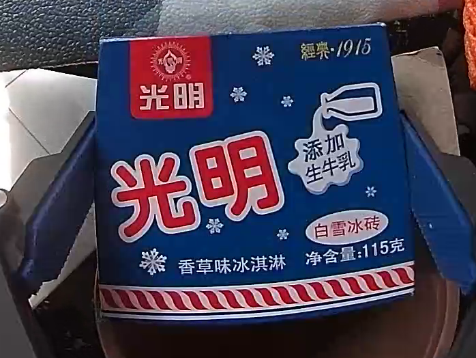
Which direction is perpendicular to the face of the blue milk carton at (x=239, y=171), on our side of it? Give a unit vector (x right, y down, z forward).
x=-0.02, y=0.00, z=-1.00
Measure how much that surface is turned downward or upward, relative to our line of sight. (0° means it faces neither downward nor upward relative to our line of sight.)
up by 1°
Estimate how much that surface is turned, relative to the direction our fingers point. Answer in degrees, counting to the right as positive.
-1
